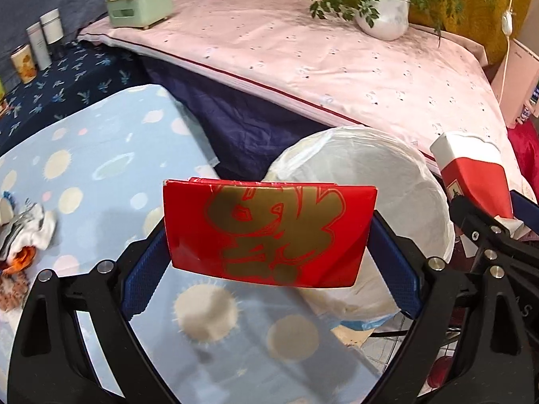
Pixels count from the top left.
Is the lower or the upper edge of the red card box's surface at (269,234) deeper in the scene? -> lower
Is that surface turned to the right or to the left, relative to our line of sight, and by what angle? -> left by 1°
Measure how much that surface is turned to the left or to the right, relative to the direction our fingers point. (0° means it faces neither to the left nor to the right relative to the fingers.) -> left by 2°
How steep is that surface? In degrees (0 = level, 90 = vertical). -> 47°
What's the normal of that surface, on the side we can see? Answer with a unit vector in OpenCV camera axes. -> [-0.02, 0.32, -0.95]
